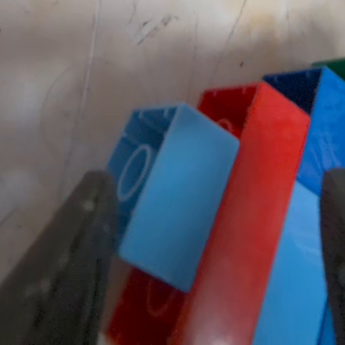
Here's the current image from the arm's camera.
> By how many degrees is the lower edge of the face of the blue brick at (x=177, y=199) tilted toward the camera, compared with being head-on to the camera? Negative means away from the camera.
-7
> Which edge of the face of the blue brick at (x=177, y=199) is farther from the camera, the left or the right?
Right
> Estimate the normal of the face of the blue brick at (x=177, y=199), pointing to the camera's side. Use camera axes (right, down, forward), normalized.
[0.41, 0.07, -0.91]
